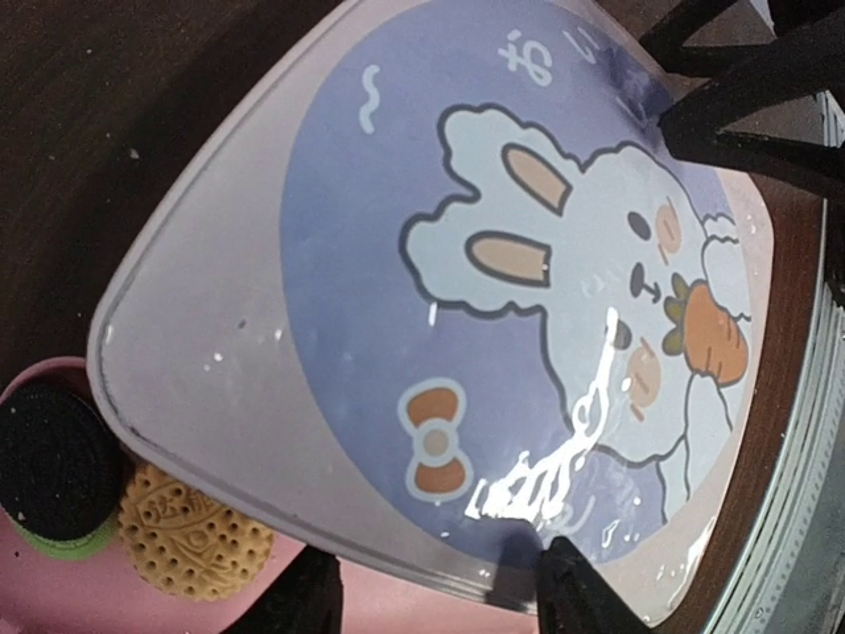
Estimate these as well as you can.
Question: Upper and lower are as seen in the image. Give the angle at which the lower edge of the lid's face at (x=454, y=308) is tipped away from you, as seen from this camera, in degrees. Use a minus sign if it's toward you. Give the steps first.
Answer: Normal (right, down, forward): x=0.36, y=-0.11, z=-0.93
Result: -8

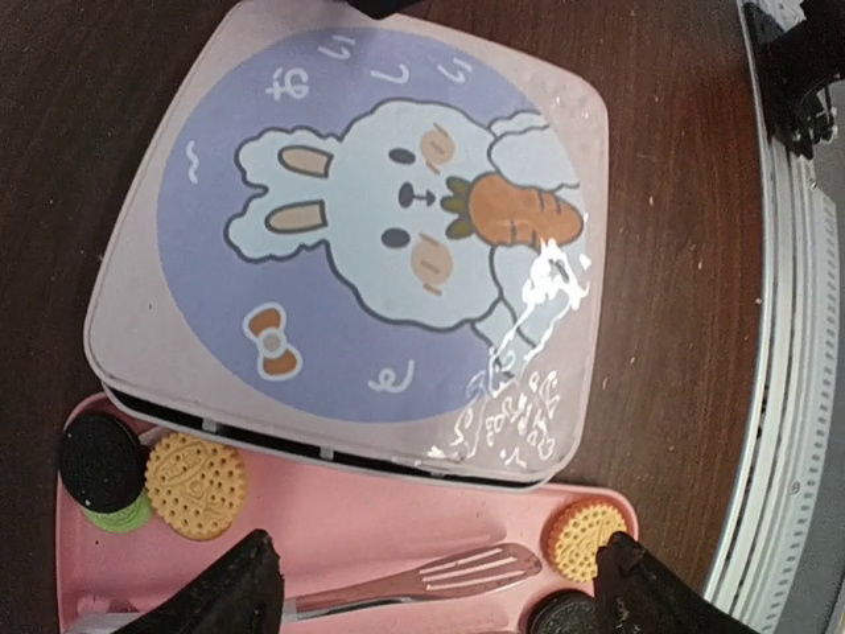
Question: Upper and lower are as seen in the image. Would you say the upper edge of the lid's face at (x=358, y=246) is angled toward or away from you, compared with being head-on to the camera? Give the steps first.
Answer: Normal (right, down, forward): x=0.19, y=-0.17, z=-0.97
Result: Away from me.

